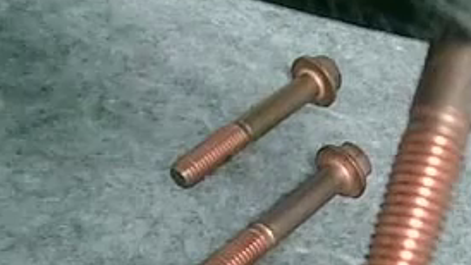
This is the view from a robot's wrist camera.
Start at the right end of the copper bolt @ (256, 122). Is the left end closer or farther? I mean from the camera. closer
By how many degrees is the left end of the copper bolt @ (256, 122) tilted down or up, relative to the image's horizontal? down by 35°
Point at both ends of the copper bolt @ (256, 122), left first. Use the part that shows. (173, 179) and (336, 65)
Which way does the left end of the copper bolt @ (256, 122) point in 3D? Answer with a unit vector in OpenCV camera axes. [-0.69, 0.49, -0.54]
